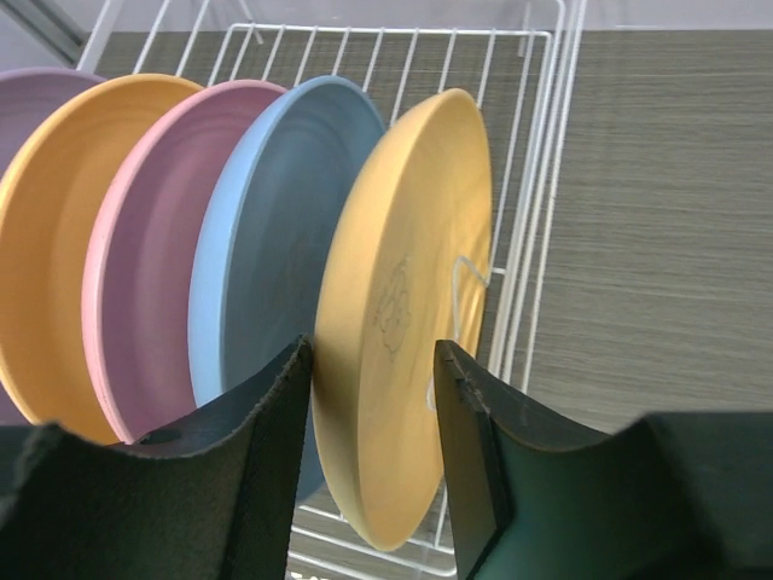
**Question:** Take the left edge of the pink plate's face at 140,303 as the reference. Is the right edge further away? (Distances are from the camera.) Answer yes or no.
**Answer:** yes

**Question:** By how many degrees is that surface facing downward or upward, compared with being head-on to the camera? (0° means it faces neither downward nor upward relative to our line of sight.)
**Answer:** 8° down

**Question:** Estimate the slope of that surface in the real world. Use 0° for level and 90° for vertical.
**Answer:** 88°

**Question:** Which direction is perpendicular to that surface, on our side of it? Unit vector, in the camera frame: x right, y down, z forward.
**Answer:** (0.98, 0.07, -0.17)

